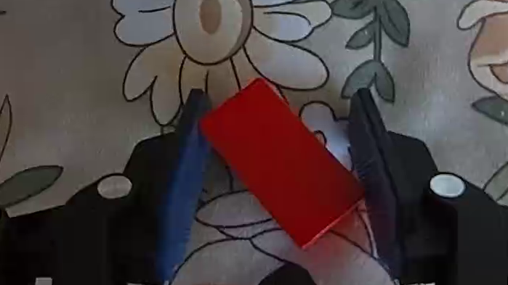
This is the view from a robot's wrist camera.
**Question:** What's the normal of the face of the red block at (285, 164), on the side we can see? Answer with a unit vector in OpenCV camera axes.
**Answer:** x=-0.12, y=-0.21, z=-0.97

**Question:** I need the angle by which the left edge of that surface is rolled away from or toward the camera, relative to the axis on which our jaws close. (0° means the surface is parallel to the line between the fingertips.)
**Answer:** Away from the camera by 4°

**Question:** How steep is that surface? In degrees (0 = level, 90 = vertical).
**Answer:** 4°

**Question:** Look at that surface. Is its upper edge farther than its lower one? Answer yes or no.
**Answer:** Yes

